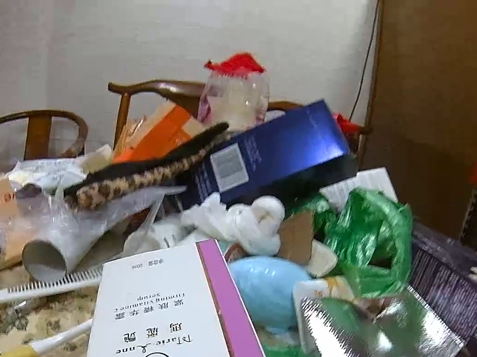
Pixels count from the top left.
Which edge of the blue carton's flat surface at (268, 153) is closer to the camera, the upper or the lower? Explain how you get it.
Normal (right, down, forward): (-0.41, -0.29, -0.87)
Result: Lower.

